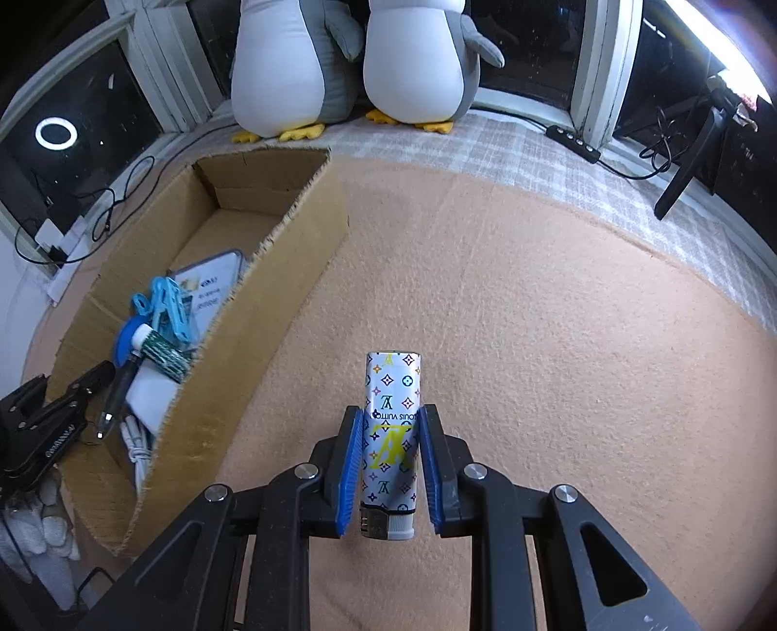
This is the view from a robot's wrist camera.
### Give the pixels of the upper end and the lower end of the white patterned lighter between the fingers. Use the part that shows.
392,351 and 388,539

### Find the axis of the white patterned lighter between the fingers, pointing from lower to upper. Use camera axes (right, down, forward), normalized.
(0.02, -0.93, 0.36)

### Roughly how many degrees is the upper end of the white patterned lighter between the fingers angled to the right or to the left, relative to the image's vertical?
1 degree right

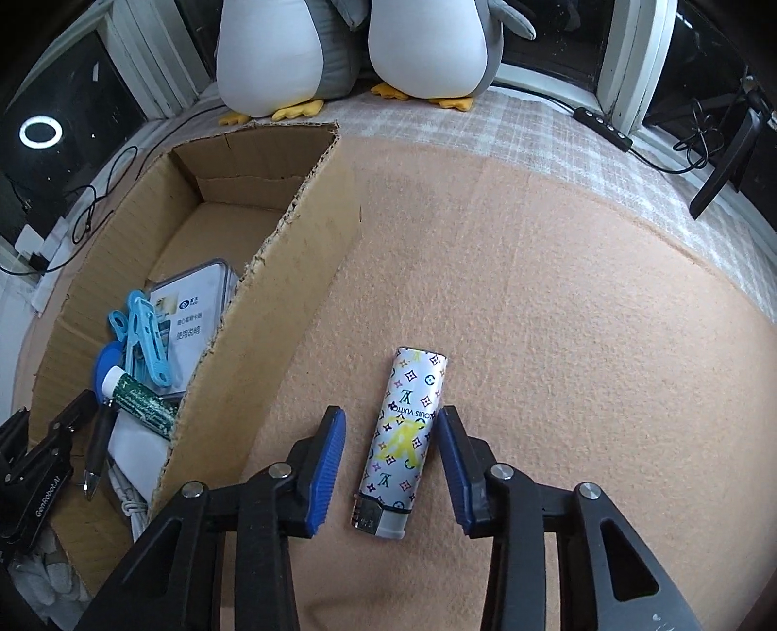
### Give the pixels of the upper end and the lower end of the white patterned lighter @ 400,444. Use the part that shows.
424,350 and 374,536

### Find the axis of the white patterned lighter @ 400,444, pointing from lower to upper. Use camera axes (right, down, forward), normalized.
(0.26, -0.90, 0.36)

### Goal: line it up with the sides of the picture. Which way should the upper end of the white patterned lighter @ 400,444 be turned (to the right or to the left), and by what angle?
turn it 15 degrees left

